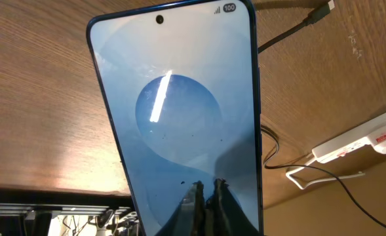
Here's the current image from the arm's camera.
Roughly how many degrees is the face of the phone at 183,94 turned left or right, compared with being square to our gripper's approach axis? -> left by 4°
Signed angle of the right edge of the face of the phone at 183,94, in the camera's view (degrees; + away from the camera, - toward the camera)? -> -11
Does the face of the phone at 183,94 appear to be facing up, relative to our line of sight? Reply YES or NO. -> NO
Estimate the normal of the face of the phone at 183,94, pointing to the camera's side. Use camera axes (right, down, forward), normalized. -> (-0.14, 0.41, -0.90)
